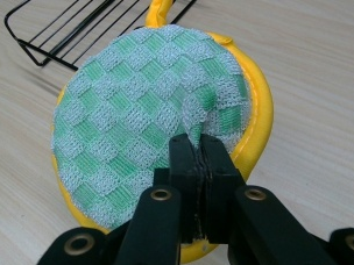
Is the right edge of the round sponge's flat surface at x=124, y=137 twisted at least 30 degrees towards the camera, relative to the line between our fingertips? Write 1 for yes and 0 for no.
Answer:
0
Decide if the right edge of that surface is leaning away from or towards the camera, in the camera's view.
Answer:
Towards the camera
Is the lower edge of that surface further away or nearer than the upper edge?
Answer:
Nearer
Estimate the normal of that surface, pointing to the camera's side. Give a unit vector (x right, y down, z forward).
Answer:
[-0.21, -0.20, -0.96]
